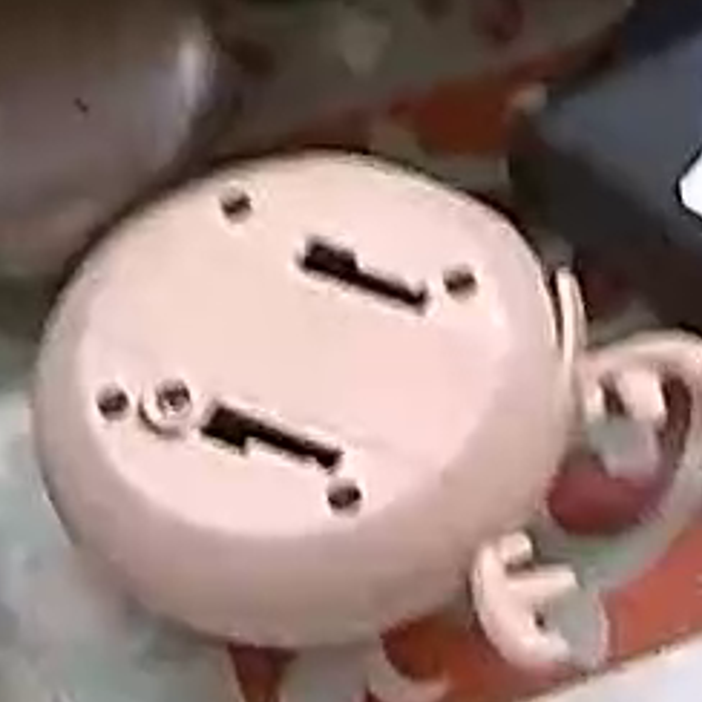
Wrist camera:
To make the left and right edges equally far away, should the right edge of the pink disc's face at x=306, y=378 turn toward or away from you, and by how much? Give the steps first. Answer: Normal (right, down, forward): (-0.09, -0.43, -0.90)
Result: Turn it 7 degrees away from me.
